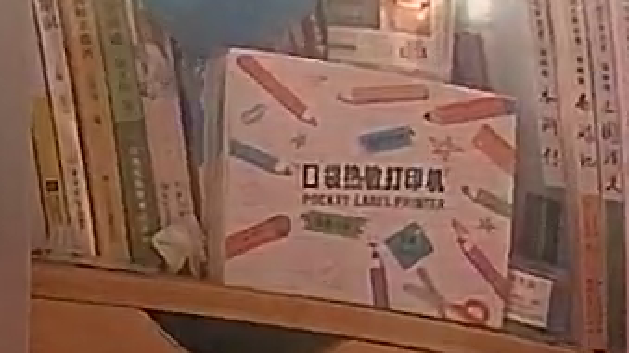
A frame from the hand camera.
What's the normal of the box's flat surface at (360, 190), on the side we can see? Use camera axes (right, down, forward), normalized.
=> x=0.24, y=-0.04, z=-0.97
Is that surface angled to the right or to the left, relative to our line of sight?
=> right
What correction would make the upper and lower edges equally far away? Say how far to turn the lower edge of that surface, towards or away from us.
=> turn it away from us by 1°
